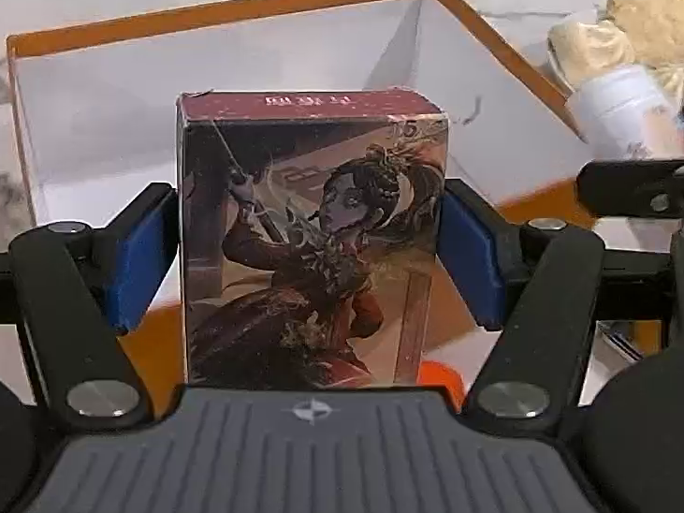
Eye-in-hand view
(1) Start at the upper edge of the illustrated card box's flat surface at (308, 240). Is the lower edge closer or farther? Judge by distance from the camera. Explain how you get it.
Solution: Normal (right, down, forward): (0.19, 0.46, -0.87)
Result: farther
